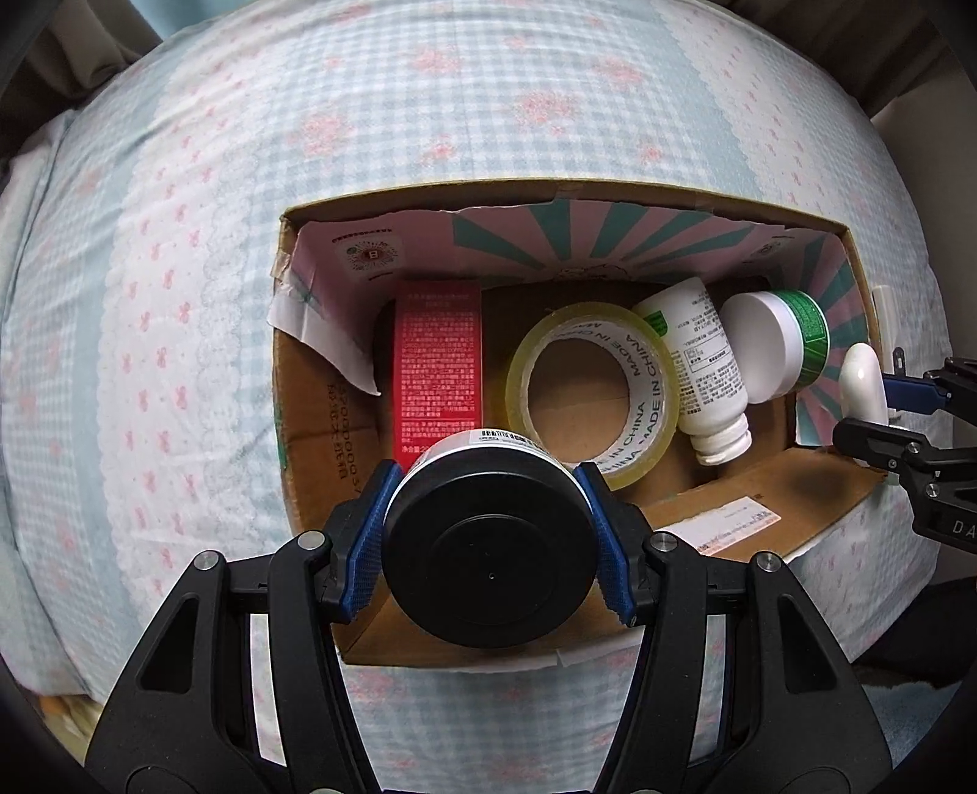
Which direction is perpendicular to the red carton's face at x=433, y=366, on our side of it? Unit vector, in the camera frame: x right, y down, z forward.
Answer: [0.07, -0.05, -1.00]
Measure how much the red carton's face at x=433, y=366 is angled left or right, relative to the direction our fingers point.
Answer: 3 degrees right.
